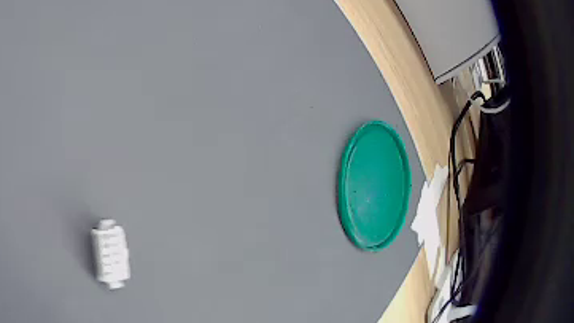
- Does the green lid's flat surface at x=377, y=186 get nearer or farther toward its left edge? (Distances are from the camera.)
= Nearer.
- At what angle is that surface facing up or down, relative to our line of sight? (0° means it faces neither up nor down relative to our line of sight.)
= Up by 8 degrees.
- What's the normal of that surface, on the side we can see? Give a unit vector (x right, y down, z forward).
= x=0.51, y=-0.15, z=-0.85
